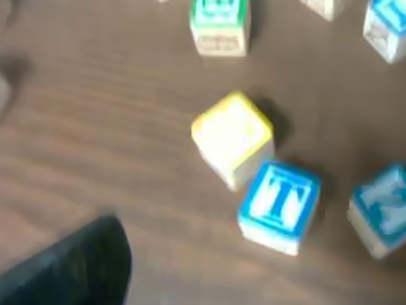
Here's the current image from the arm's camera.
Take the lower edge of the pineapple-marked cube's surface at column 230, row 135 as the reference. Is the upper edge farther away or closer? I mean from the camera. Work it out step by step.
Normal (right, down, forward): (-0.15, -0.34, -0.93)
Result: farther away
